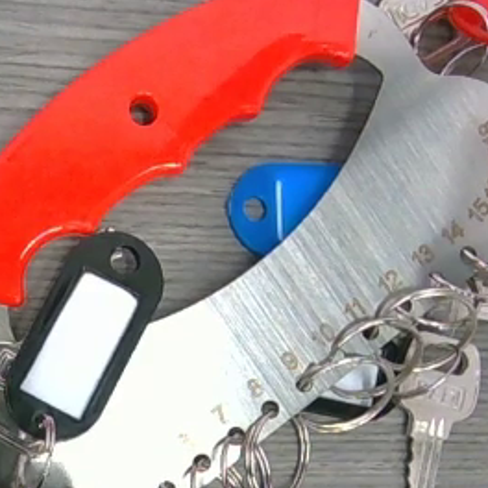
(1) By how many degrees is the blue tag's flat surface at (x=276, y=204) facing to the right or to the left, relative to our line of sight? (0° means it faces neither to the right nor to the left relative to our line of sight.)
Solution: to the right by 24°
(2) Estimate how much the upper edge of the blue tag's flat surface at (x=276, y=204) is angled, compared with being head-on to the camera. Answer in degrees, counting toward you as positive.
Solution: -17
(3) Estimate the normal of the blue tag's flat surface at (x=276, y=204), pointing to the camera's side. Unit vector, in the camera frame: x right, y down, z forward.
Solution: x=0.36, y=-0.23, z=-0.91
